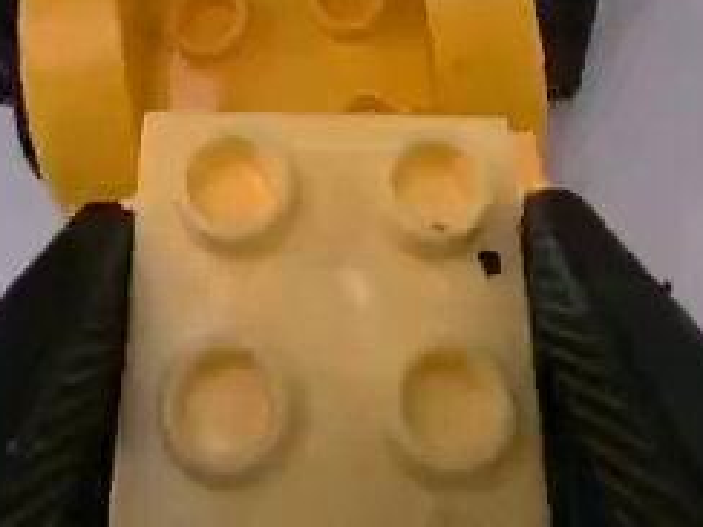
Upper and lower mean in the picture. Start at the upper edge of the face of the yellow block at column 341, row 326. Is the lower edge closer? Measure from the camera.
yes
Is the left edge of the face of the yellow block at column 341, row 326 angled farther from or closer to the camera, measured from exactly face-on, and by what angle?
3 deg closer
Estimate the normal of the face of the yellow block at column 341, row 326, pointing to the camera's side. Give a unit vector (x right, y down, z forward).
[0.05, -0.22, -0.97]
